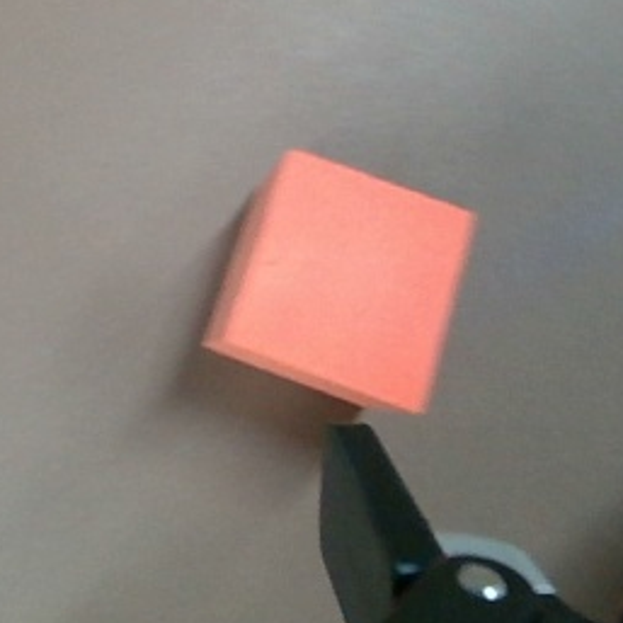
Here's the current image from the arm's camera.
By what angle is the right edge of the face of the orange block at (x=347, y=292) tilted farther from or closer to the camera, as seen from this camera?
Farther from the camera by 14 degrees
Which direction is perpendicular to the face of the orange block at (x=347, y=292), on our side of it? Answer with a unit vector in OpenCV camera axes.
x=0.21, y=-0.08, z=-0.98
